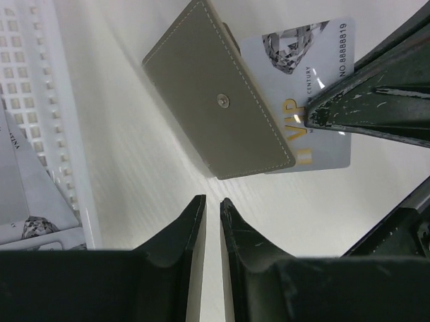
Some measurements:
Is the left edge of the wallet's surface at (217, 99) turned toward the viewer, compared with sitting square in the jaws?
No

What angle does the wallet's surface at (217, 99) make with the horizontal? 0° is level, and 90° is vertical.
75°

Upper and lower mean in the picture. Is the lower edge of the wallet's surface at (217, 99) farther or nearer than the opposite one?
Farther

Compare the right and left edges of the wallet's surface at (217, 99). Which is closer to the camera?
Right

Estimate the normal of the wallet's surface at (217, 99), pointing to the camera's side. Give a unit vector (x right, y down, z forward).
(-0.61, 0.59, -0.53)

